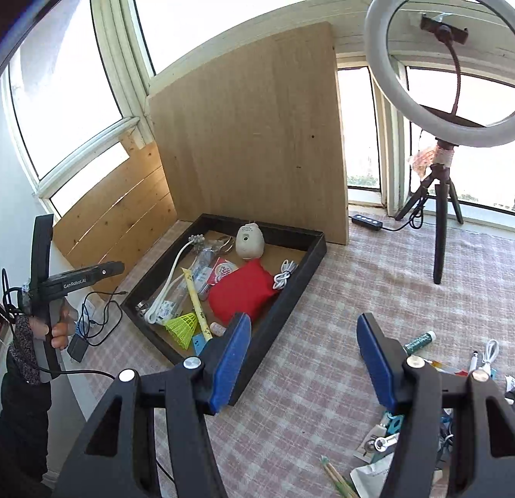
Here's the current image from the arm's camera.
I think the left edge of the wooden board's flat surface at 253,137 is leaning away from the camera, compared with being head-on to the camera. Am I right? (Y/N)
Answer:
Y
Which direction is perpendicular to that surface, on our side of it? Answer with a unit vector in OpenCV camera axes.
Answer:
[-0.58, 0.52, -0.62]
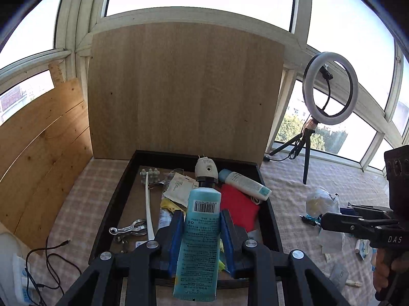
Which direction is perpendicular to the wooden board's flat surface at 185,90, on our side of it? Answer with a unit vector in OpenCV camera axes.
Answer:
[0.06, 0.39, -0.92]
